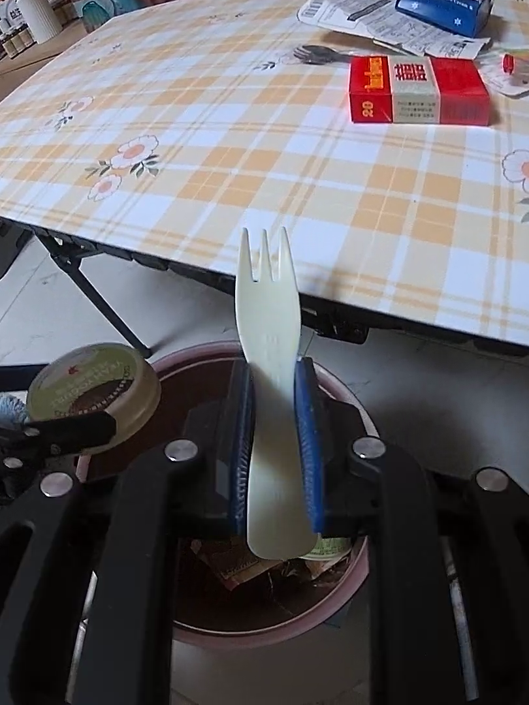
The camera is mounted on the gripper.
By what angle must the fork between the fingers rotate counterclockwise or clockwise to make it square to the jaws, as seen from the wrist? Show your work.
Ends: upper <263, 227>; lower <281, 560>
Axis, lower to upper (right, down, forward): [-0.05, -0.96, 0.29]
Fingers: [0.01, -0.44, 0.90]
Result: Turn it clockwise by 4 deg

